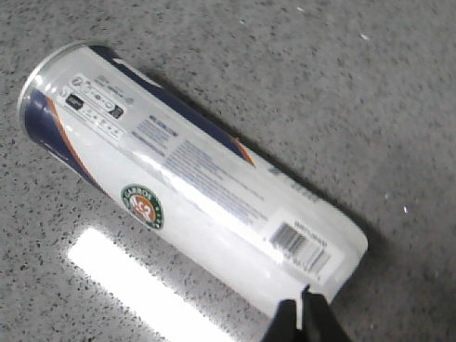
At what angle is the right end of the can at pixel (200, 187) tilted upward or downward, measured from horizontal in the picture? Down by 36°
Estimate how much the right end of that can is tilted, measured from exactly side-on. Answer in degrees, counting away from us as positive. -18
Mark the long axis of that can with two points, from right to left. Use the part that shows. (340, 290) and (36, 67)
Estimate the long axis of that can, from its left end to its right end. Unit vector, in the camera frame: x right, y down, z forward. [0.78, 0.57, -0.25]
